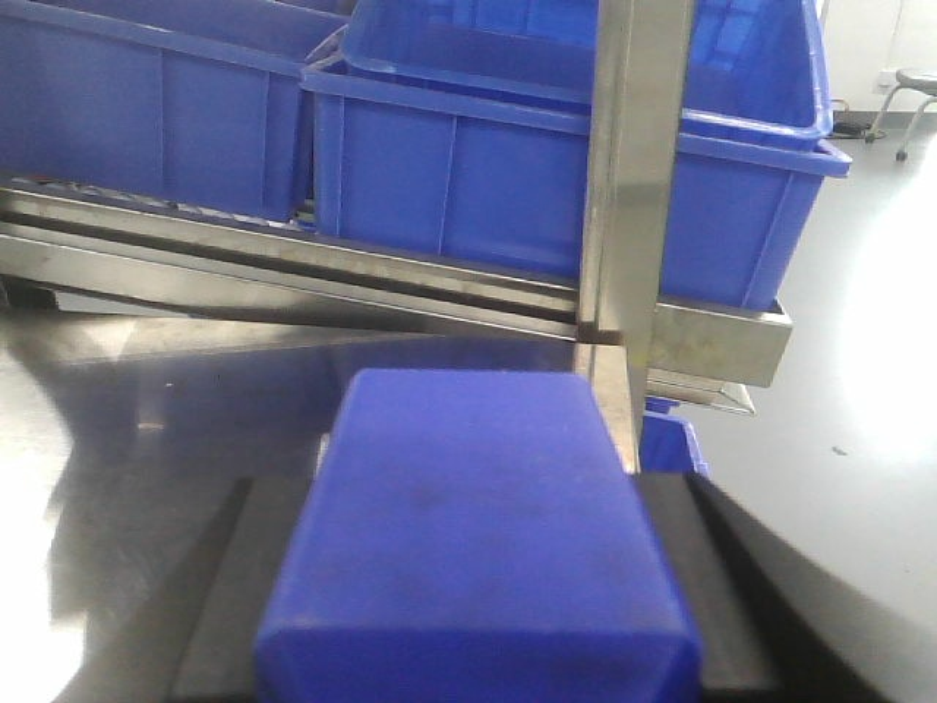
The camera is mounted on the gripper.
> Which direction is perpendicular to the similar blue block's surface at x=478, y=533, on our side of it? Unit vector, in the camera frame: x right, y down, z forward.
[-0.01, -0.90, -0.44]
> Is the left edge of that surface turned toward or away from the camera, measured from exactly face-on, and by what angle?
1° away from the camera
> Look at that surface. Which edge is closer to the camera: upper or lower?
the lower edge
